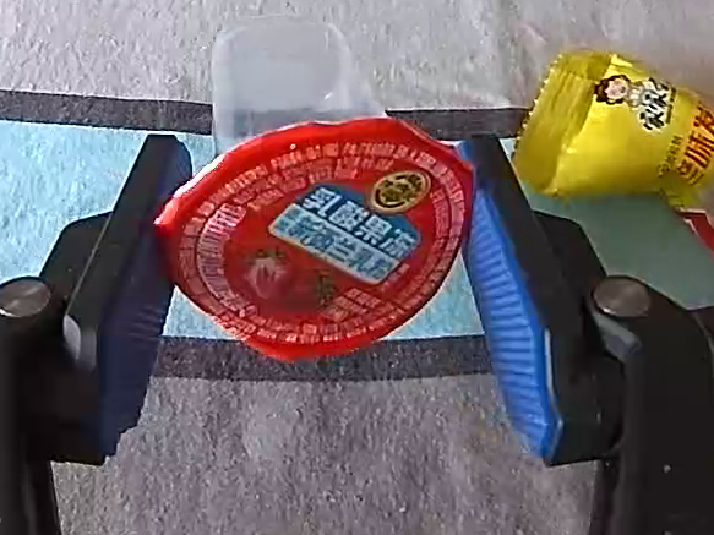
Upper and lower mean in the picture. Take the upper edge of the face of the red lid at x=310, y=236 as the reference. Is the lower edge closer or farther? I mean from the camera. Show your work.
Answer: Normal (right, down, forward): [0.21, 0.68, -0.70]
Result: Farther.
